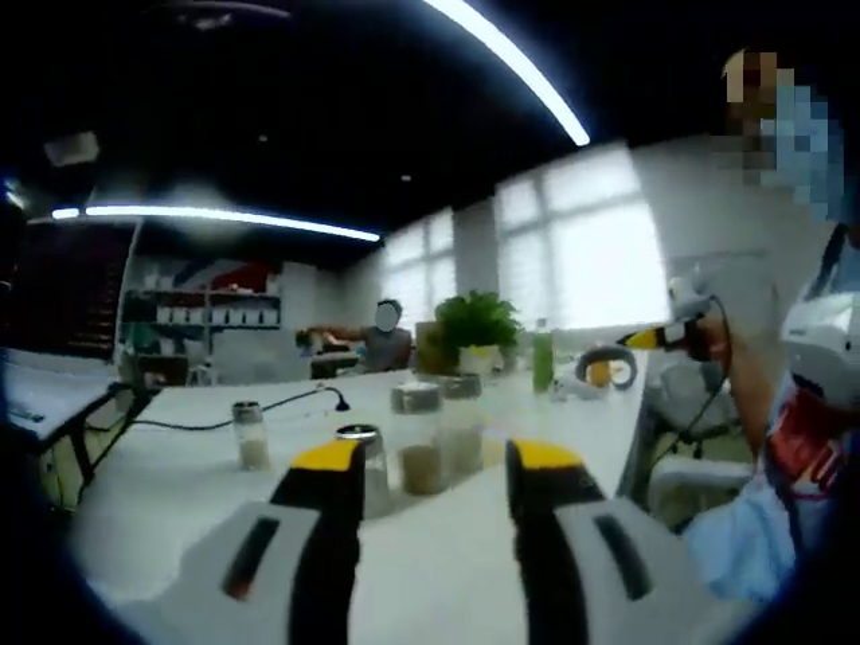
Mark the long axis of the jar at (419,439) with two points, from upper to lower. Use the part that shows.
(414,383) and (425,494)
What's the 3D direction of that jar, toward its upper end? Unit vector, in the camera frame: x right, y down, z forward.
(-0.08, -0.99, 0.08)
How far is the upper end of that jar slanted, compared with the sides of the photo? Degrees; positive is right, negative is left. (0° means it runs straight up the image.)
-6
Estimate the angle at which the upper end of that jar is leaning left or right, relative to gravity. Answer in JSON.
{"direction": "left", "degrees": 2}
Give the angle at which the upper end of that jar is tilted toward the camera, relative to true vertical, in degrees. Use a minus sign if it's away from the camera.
-2
